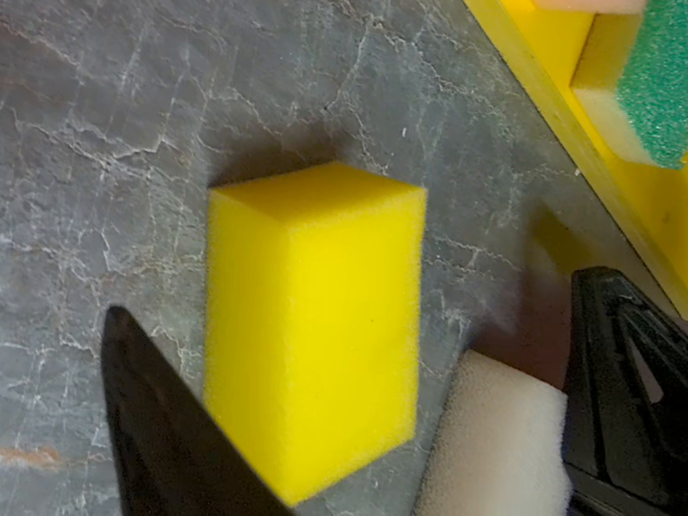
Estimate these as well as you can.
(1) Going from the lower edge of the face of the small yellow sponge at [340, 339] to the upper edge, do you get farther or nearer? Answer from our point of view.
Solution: Nearer.
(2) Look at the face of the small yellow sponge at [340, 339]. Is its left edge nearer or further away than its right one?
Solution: Nearer.
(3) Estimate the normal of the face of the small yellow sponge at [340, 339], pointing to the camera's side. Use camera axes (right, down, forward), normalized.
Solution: [0.83, 0.30, -0.47]
